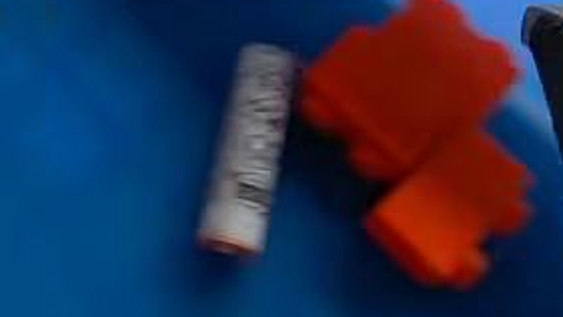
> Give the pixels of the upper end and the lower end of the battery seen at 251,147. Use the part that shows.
273,46 and 227,252
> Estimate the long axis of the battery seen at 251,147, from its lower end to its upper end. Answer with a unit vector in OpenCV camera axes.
[0.20, -0.93, 0.31]
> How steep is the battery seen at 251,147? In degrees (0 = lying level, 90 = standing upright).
0°
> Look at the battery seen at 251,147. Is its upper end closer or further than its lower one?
Further
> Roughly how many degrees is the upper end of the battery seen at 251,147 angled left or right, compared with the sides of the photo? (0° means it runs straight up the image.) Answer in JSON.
{"direction": "right", "degrees": 13}
